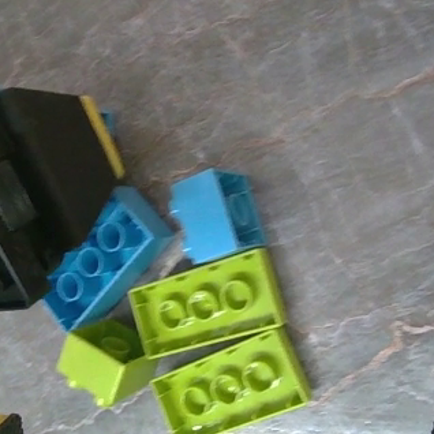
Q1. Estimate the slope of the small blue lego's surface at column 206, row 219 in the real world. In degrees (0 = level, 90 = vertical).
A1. 1 degree

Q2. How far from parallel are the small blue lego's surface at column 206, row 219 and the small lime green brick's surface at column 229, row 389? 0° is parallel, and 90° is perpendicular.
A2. 4 degrees

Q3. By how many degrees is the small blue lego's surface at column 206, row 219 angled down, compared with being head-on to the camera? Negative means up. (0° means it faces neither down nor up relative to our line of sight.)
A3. -1

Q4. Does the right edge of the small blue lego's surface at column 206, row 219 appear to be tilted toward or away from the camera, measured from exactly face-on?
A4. toward the camera

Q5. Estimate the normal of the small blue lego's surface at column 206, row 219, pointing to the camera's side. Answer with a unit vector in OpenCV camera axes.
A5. (-0.40, -0.02, -0.92)

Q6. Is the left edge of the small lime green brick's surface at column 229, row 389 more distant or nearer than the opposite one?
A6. more distant

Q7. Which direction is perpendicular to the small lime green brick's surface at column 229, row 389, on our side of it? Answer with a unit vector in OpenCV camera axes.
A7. (-0.40, 0.05, -0.92)

